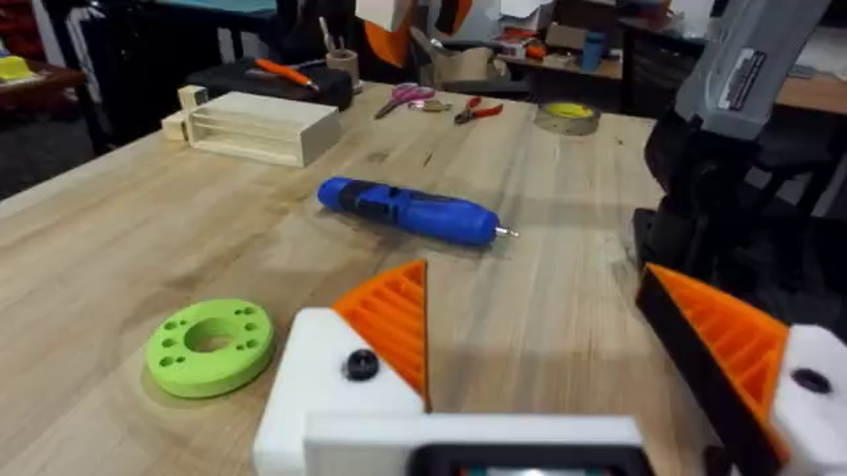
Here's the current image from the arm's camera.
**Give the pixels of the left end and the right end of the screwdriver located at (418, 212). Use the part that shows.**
(319, 187) and (517, 236)

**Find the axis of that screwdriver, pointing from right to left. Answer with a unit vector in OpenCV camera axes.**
(-0.91, -0.24, 0.34)

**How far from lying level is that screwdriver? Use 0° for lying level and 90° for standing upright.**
1°

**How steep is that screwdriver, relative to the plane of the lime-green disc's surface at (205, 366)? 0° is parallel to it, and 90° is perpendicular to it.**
2°

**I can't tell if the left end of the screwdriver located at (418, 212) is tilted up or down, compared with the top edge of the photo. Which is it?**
up

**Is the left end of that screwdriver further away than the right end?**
yes

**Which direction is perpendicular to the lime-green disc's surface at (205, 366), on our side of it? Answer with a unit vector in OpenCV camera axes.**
(0.05, -0.83, -0.55)

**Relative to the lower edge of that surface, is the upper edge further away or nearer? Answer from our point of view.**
further away

